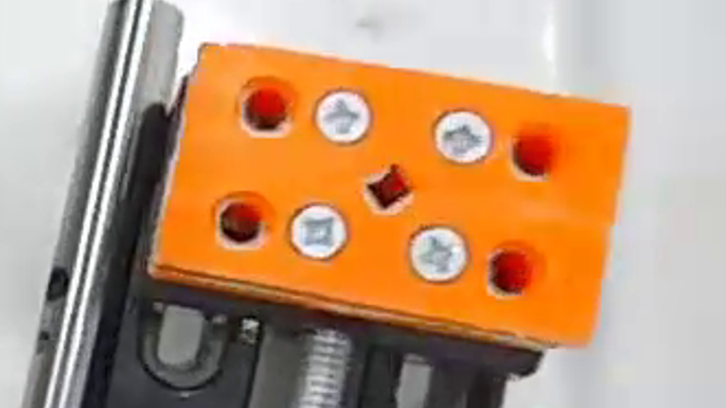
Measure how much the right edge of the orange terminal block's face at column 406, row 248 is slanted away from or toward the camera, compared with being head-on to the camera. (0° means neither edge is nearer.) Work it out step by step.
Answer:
Normal (right, down, forward): x=0.23, y=-0.21, z=-0.95
Result: Away by 16 deg
